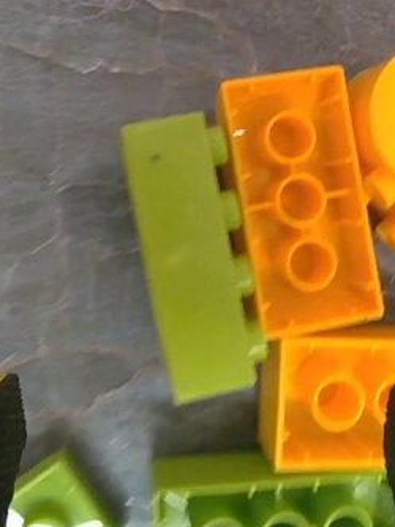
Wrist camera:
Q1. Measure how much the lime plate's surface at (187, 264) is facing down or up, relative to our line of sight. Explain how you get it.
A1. Normal (right, down, forward): (0.11, 0.10, -0.99)
Result: 6° down

